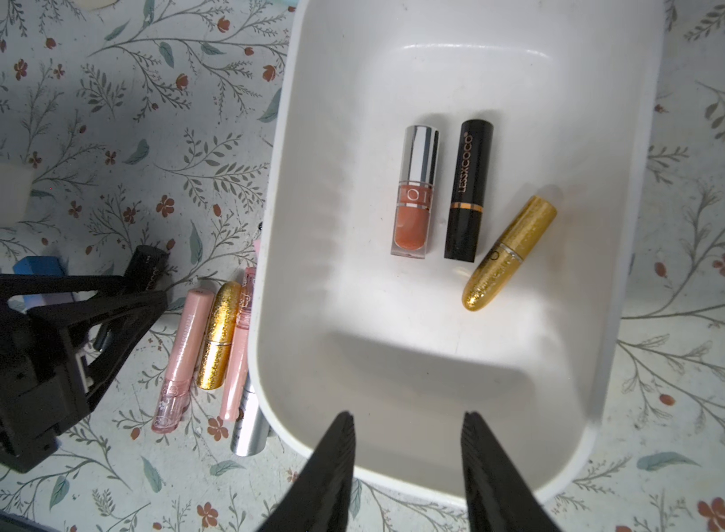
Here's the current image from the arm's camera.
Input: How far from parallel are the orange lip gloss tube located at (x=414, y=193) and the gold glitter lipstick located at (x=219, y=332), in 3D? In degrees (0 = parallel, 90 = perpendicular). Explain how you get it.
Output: Ends: upper (x=423, y=125); lower (x=407, y=257)
Axis, lower to upper (right, down, forward): [0.12, -0.99, -0.11]
Other ends: upper (x=231, y=281); lower (x=206, y=389)
Other axis, lower to upper: [0.26, -0.96, -0.13]
Result: 8 deg
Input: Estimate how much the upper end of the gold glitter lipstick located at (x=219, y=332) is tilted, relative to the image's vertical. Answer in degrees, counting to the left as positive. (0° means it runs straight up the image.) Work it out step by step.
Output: Ends: upper (x=231, y=281); lower (x=206, y=389)
Result: -13
